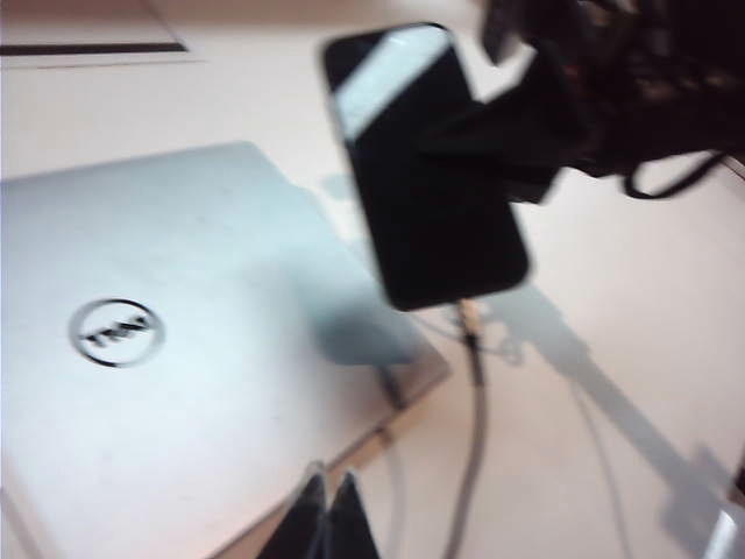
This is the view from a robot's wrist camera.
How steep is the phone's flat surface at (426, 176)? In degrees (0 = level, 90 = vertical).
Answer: 38°.
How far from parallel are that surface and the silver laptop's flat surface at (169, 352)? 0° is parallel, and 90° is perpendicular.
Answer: 37°.
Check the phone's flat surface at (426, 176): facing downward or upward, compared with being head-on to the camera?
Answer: Up.
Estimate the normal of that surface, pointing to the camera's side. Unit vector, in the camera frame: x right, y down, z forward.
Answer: (0.01, -0.21, -0.98)
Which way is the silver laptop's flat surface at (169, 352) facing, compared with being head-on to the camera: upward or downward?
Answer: Up.
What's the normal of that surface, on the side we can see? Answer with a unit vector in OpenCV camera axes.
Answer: (0.39, -0.62, -0.68)
